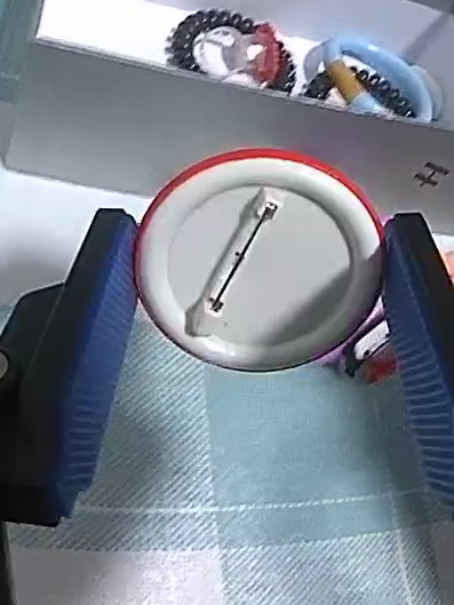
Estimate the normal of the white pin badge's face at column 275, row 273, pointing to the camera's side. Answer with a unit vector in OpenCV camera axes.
[0.05, 0.36, -0.93]
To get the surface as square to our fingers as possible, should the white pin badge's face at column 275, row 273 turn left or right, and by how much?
Turn it left by 4°
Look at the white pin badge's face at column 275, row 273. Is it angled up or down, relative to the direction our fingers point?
Up
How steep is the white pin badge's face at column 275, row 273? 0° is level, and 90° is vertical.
48°
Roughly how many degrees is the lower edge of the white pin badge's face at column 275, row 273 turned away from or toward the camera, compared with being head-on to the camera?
Away by 19°
